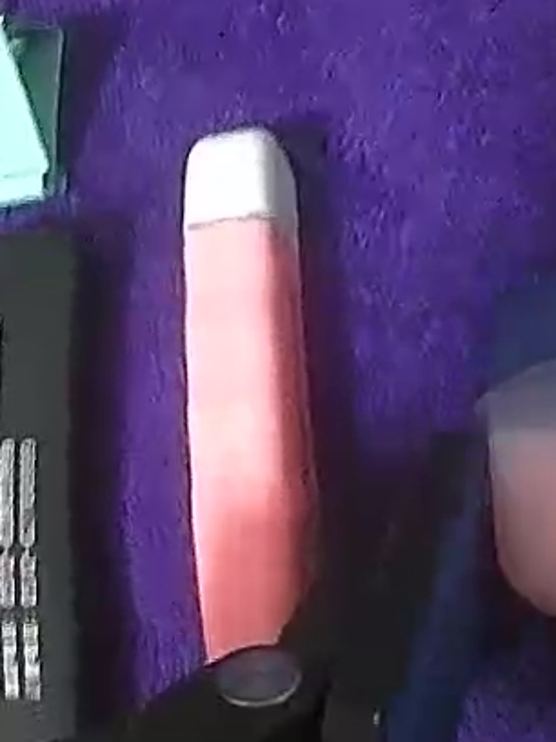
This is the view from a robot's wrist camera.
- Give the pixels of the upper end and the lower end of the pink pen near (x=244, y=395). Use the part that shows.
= (x=236, y=127) and (x=267, y=660)
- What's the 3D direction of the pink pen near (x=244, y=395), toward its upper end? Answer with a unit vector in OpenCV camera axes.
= [-0.05, -0.95, 0.31]
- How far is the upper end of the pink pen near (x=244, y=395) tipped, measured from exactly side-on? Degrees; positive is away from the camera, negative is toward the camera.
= 18
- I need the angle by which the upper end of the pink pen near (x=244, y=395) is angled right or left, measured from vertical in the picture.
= Left by 3°.
